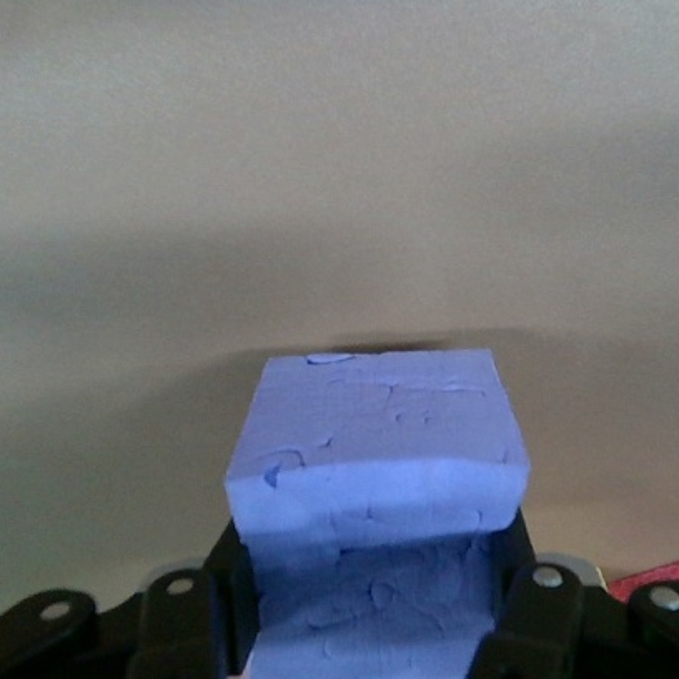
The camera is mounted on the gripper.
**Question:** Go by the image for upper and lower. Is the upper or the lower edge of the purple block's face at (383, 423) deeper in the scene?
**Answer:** the upper edge

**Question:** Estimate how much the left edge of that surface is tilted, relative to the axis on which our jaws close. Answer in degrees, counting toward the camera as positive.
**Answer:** 0

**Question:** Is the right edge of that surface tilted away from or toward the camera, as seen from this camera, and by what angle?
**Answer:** 5 degrees toward the camera

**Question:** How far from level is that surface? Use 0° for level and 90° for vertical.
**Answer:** 88 degrees

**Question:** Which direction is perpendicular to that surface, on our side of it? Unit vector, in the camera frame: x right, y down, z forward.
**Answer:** (-0.06, -0.91, -0.40)

